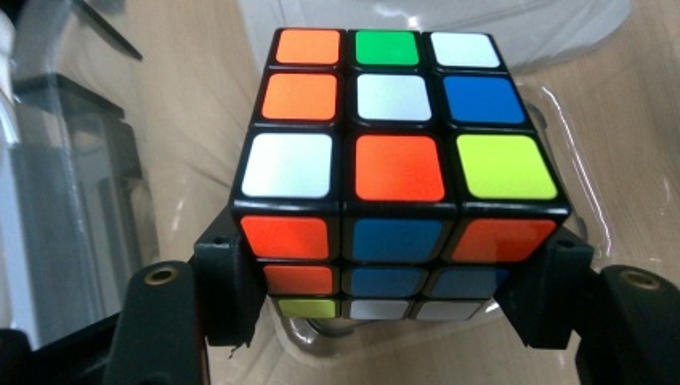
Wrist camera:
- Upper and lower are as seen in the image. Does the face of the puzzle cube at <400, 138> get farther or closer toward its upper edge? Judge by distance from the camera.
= farther
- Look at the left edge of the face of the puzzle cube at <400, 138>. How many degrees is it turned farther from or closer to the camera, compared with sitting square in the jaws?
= 0°
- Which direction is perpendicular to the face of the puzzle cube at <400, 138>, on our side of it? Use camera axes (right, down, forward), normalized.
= x=0.01, y=-0.55, z=-0.83
